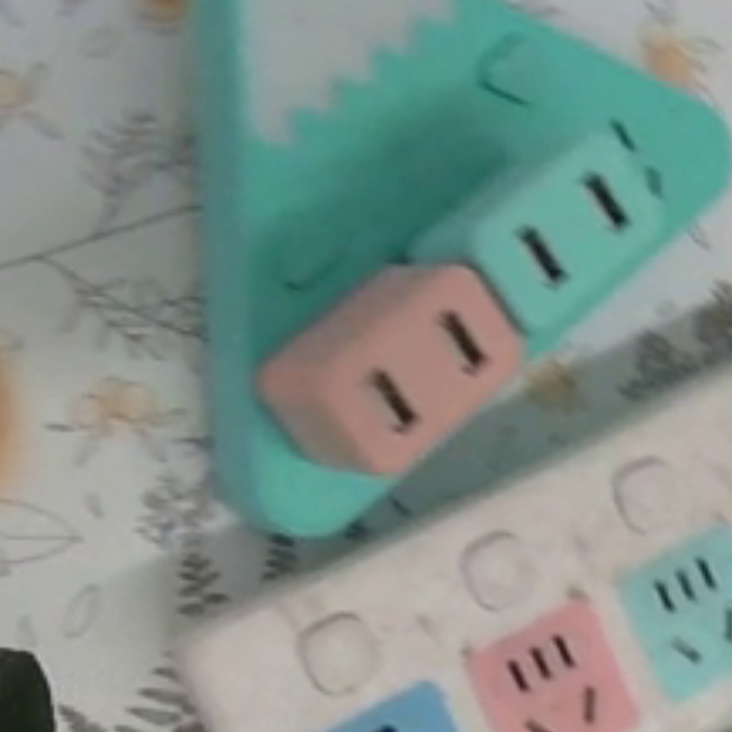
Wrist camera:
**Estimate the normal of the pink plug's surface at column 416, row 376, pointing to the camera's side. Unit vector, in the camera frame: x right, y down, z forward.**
x=0.36, y=0.00, z=-0.93

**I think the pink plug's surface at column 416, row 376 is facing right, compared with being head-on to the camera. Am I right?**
Yes.

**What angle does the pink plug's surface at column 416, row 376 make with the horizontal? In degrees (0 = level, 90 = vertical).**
10 deg.

